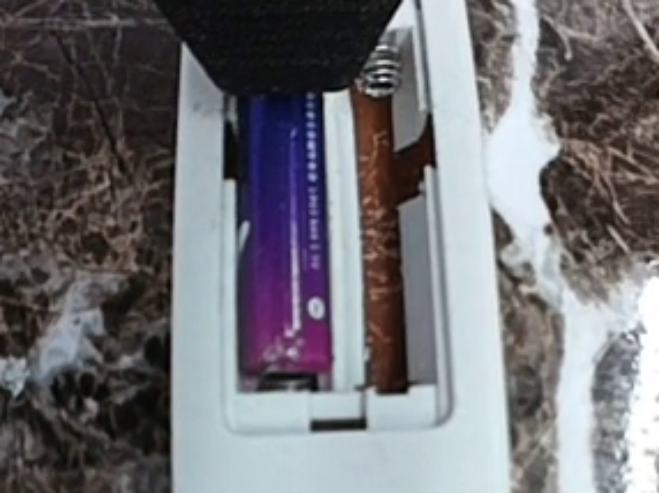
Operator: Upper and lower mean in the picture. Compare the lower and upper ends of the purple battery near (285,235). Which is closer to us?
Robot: Lower.
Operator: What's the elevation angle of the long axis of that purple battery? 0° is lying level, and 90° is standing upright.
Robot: 1 degree.
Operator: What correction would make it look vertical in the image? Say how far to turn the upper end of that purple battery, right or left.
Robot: 0 degrees.
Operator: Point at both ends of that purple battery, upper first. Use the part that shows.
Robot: (285,95) and (286,375)
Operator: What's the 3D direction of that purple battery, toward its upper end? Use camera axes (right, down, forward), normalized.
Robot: [-0.02, -0.93, 0.37]
